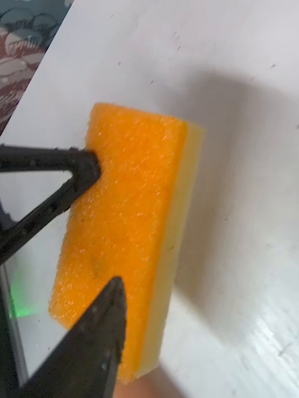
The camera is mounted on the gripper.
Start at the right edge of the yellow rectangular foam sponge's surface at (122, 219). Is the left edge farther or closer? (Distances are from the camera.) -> Farther
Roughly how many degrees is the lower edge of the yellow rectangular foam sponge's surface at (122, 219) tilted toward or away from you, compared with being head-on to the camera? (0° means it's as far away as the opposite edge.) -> Away by 6°
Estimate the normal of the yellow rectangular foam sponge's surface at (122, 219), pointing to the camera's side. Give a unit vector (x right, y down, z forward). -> [-0.68, 0.04, -0.73]
